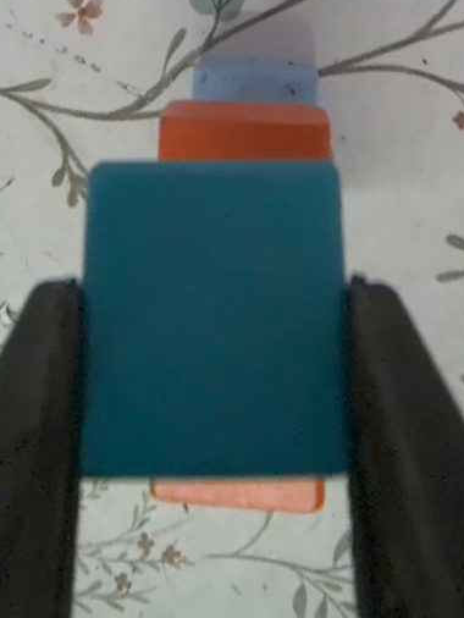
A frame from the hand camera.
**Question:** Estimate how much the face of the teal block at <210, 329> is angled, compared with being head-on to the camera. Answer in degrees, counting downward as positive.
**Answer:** 17

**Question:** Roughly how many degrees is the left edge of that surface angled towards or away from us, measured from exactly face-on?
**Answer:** away from us by 1°

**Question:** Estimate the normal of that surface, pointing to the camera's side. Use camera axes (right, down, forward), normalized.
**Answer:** (0.00, 0.27, -0.96)

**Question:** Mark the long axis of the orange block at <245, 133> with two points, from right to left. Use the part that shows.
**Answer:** <330, 135> and <160, 131>

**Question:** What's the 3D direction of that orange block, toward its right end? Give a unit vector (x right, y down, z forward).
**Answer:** (1.00, 0.02, -0.03)

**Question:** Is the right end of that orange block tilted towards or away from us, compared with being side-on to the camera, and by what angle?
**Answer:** towards us by 1°

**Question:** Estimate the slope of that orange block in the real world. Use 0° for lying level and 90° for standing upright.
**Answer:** 1°

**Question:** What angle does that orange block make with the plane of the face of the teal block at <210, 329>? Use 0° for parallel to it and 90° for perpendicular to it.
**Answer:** 2°

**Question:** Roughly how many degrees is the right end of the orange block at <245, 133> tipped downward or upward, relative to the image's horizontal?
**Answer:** downward by 1°

